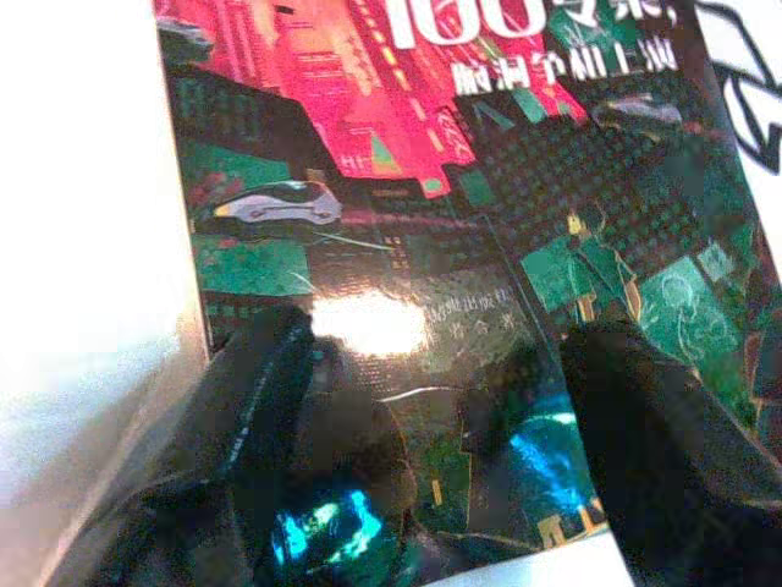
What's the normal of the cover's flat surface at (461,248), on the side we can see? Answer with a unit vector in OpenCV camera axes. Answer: [0.23, -0.16, -0.96]
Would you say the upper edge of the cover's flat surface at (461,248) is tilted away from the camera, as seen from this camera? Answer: Yes
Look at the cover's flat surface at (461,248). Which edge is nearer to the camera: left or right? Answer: Left
